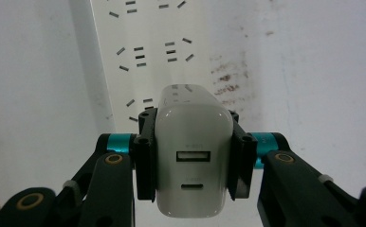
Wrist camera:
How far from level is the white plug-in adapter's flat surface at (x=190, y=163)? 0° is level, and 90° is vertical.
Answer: 8°
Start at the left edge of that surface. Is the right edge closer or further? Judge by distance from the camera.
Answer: Further
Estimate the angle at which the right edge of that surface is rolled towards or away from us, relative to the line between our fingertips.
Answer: 0°
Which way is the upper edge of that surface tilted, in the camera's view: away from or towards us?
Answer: Towards us
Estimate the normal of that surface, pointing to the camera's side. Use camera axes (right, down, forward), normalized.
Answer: [0.10, 0.25, -0.96]
